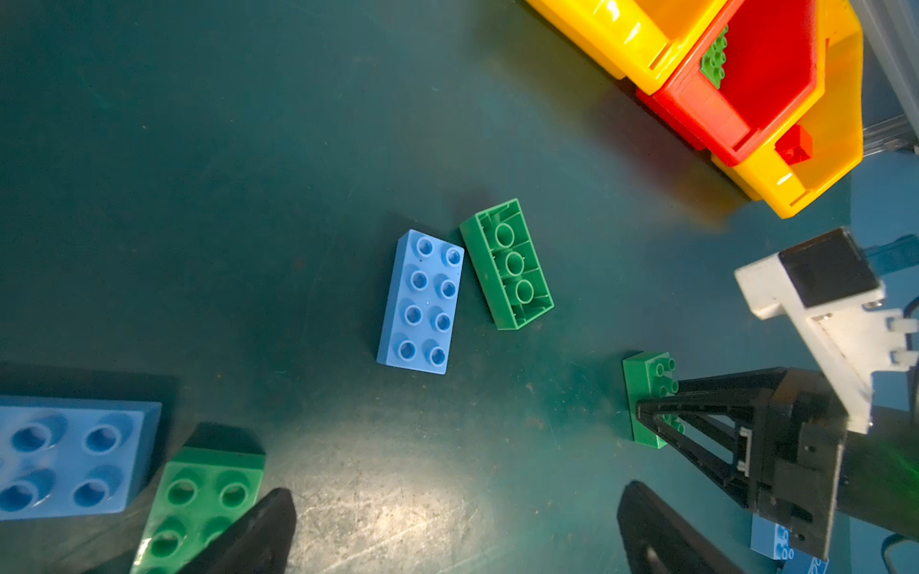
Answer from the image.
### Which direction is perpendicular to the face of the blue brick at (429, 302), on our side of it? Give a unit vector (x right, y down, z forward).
(0.50, -0.11, -0.86)

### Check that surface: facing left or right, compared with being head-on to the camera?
Right

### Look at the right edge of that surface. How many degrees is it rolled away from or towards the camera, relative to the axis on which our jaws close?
28° away from the camera

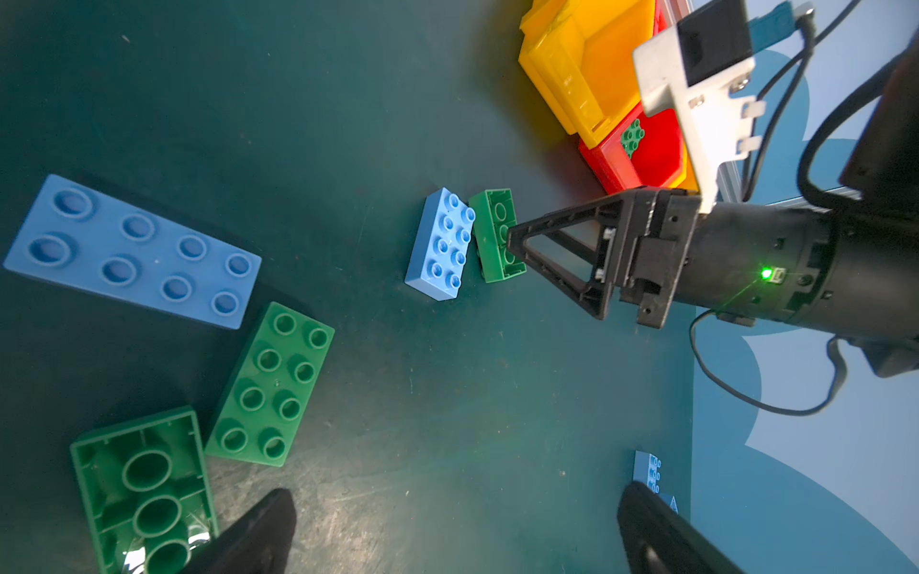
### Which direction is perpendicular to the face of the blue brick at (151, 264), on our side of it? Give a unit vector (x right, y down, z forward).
(0.69, -0.10, -0.72)

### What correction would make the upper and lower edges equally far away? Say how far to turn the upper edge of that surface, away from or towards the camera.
Turn it 8° towards the camera

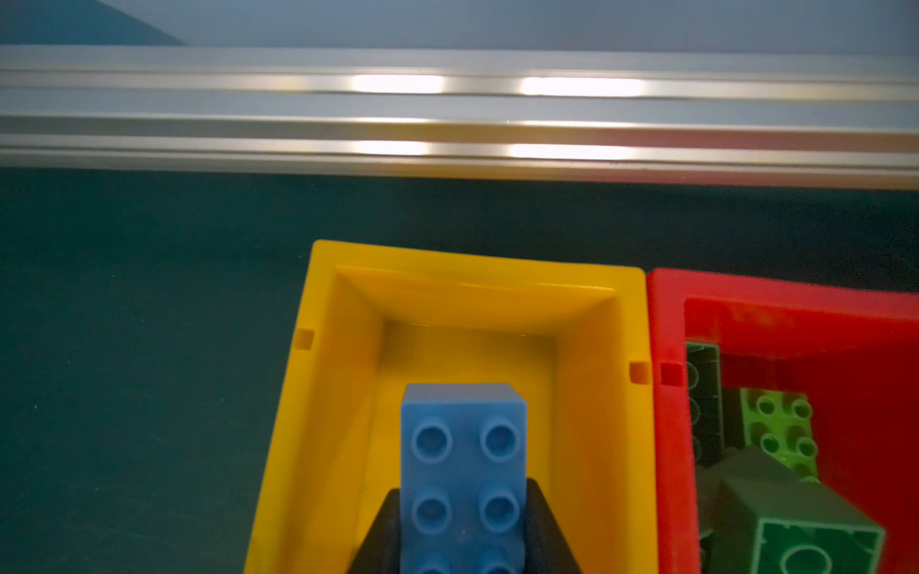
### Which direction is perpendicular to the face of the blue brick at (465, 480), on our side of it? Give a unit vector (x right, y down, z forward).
(0.05, -0.08, -1.00)

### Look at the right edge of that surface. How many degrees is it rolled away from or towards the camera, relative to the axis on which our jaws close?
1° away from the camera

